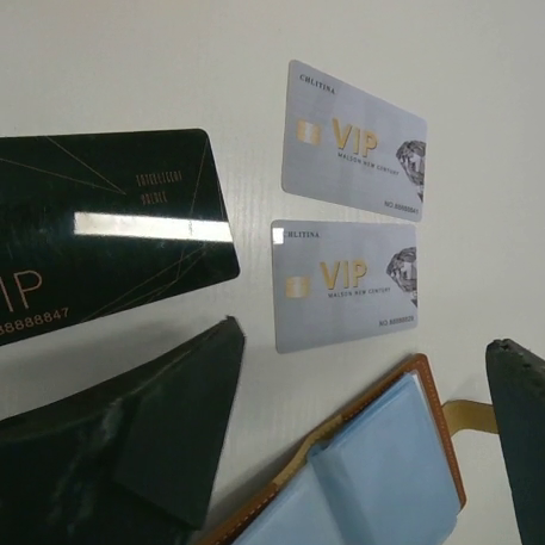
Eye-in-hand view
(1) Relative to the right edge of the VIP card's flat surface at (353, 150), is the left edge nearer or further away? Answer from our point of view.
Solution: Nearer
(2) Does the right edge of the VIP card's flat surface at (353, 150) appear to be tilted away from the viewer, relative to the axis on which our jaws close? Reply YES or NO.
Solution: YES
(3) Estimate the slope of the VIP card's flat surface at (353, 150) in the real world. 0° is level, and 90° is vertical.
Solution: 0°
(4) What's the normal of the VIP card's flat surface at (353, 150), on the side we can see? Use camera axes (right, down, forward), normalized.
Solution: [0.53, 0.01, -0.85]
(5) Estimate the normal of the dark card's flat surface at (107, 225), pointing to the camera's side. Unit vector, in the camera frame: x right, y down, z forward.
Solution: [0.53, 0.01, -0.85]
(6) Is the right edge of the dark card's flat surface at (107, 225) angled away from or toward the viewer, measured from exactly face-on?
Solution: Away from the viewer
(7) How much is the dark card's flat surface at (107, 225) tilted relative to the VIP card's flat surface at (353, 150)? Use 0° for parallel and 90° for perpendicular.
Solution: 0°
